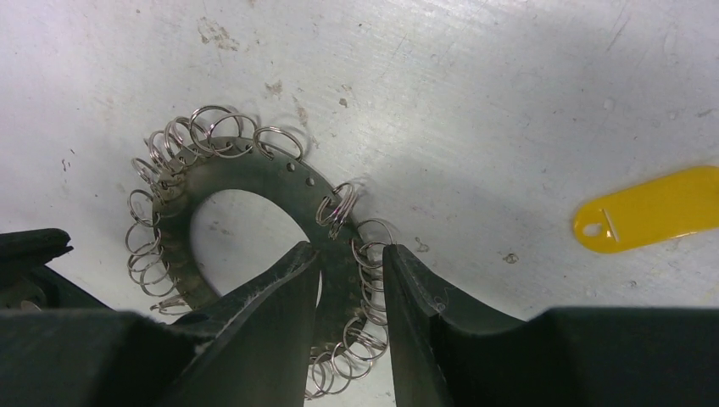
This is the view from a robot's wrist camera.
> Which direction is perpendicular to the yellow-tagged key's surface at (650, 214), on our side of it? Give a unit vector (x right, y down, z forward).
[-0.38, 0.35, -0.86]
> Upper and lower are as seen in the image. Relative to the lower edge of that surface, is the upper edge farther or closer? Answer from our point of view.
closer
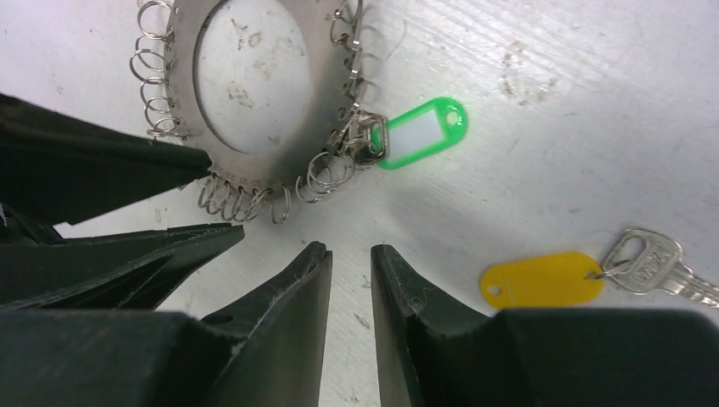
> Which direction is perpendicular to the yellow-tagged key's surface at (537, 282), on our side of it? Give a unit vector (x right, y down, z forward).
[-0.49, 0.18, -0.86]
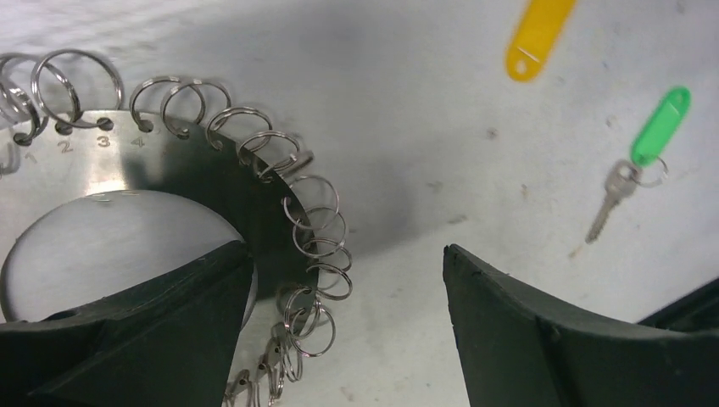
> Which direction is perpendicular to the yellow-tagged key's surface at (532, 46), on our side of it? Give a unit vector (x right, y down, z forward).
[0.32, 0.37, -0.87]
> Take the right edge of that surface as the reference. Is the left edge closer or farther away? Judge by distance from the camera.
closer
